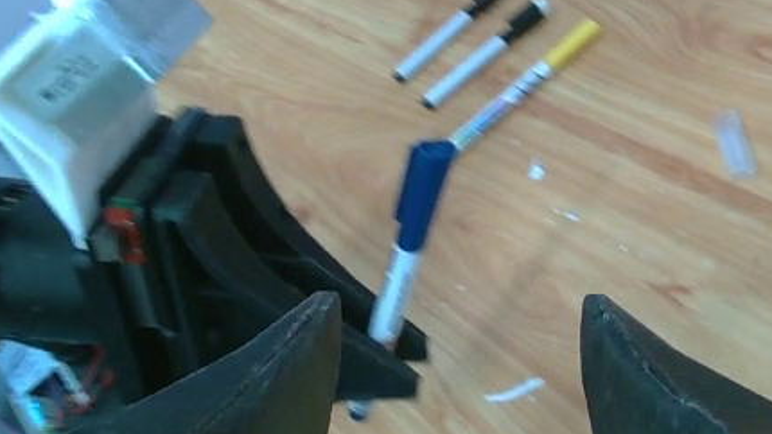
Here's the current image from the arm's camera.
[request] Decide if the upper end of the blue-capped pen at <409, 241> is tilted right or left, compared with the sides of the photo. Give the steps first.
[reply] Ends: upper <435, 137>; lower <383, 346>
Result: Right
